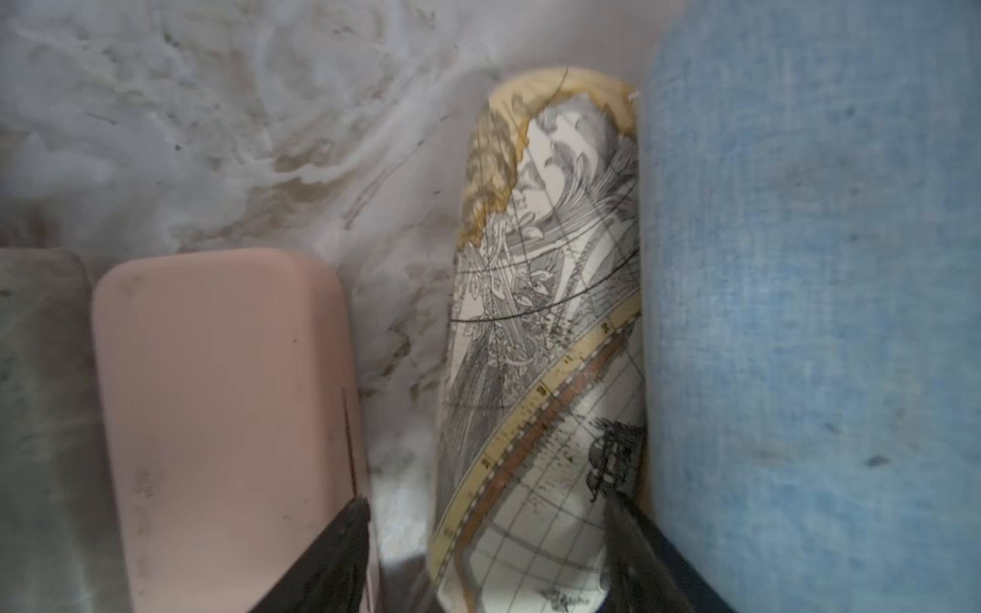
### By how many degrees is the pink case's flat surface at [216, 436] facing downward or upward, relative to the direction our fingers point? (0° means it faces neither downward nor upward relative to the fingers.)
Up by 25°.

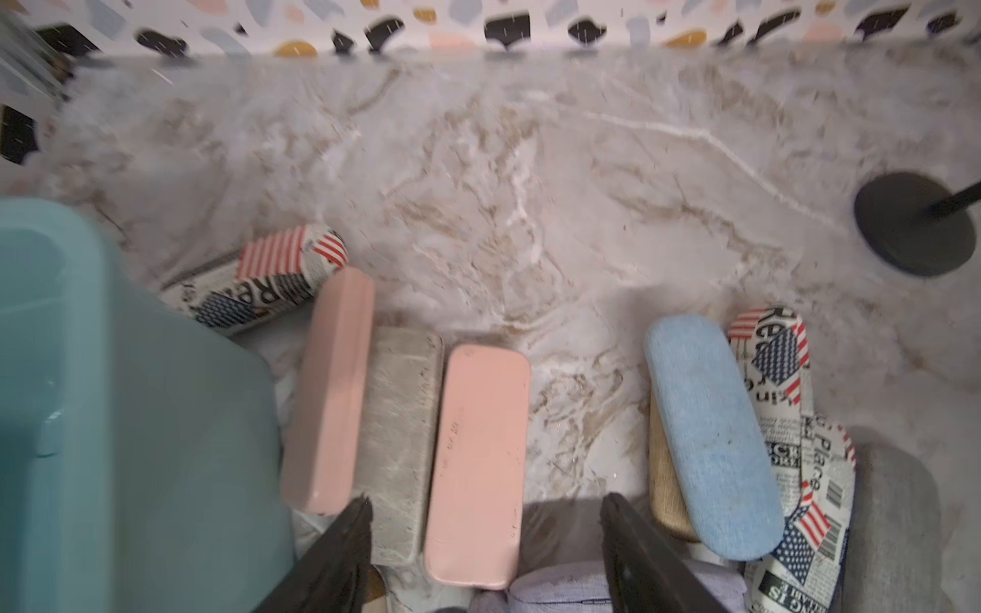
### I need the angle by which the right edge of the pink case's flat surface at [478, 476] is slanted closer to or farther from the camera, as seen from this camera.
Farther by 4°.

